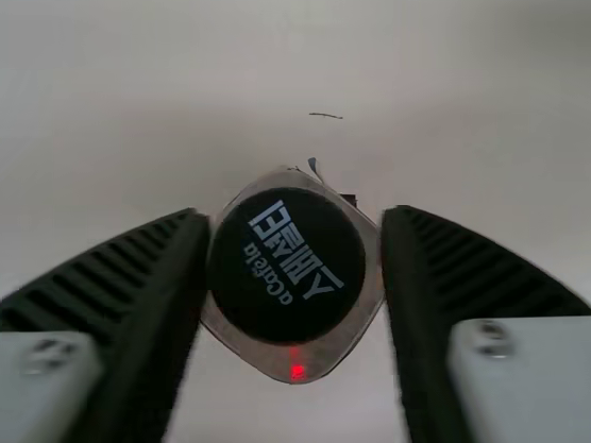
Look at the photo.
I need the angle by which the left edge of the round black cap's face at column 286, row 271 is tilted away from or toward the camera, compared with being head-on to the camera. Away from the camera by 4°.
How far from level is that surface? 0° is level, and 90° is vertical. 12°.
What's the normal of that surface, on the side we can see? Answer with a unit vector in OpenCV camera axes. [-0.06, 0.07, -1.00]
